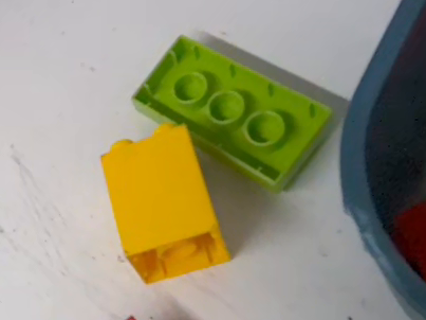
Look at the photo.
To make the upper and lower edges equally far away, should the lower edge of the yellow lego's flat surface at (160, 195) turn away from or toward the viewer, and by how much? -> Turn it away from the viewer by 23 deg.
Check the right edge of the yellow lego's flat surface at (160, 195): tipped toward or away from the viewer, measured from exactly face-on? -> Toward.
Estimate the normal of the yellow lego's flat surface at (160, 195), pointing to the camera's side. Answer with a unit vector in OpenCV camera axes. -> (-0.15, -0.42, -0.90)
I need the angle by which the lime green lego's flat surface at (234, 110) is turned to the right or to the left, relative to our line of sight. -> Left by 10 deg.
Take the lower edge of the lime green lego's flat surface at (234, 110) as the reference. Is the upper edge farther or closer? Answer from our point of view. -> Farther.
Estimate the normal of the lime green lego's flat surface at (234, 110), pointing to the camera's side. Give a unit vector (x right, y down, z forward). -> (-0.18, -0.36, -0.92)
